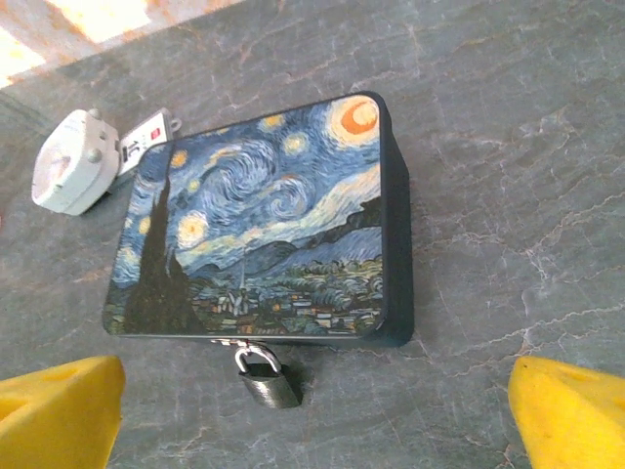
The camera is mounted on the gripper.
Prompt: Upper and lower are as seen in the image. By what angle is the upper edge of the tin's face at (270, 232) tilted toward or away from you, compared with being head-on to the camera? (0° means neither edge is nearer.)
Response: 23° away

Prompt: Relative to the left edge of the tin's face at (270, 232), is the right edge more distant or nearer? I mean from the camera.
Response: nearer

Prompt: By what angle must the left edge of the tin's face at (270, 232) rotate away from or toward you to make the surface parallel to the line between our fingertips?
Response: turn it 24° toward me

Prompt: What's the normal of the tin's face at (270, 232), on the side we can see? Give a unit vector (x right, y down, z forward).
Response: (-0.41, -0.33, -0.85)

